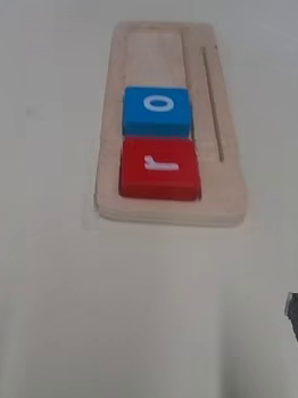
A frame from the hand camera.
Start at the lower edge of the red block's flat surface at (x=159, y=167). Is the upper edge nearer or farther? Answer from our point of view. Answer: Farther
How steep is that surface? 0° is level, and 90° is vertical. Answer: 2 degrees
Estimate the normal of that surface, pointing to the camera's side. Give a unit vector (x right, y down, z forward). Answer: (0.08, -0.71, -0.70)
